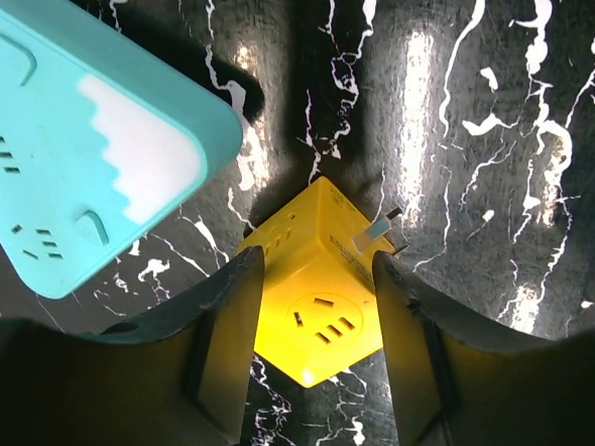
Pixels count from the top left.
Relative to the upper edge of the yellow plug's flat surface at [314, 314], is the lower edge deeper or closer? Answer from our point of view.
Deeper
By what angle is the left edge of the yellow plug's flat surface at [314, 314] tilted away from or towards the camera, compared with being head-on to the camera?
Away by 3°
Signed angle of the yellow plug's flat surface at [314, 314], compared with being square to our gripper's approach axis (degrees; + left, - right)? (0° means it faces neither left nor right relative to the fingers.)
1
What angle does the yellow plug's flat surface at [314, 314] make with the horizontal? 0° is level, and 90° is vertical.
1°
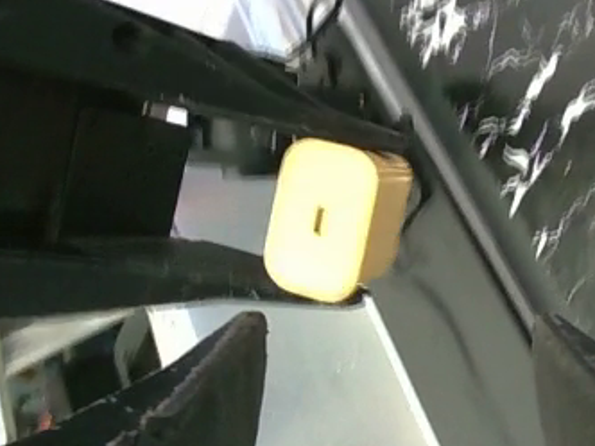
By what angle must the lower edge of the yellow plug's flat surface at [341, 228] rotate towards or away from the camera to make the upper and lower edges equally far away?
Turn it towards the camera by 3°
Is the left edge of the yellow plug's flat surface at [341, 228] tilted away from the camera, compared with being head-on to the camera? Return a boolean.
True
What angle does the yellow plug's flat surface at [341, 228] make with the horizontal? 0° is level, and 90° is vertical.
38°
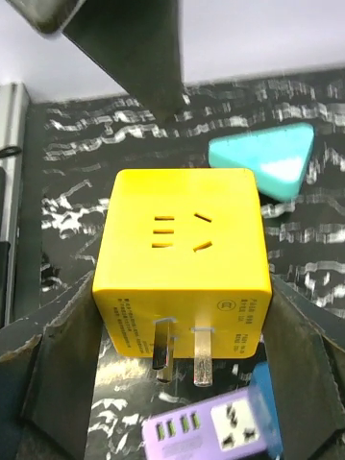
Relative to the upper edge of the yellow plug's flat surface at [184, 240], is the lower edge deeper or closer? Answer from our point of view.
Closer
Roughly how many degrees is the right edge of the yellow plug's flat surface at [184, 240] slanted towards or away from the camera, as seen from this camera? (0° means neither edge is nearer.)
Towards by 2°
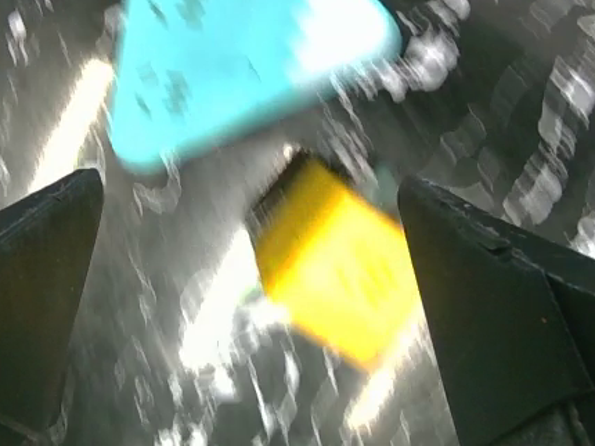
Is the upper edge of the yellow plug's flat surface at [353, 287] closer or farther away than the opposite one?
Closer
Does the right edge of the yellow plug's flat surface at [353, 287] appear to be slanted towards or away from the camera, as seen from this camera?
Away
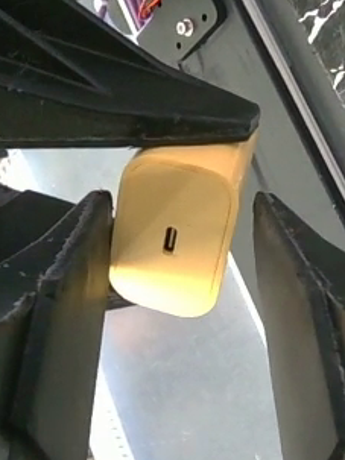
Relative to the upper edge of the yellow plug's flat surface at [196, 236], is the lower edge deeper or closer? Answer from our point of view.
Deeper
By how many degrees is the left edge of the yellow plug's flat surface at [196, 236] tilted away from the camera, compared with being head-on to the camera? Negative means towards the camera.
13
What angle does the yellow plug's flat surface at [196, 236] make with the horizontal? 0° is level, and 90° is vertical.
38°
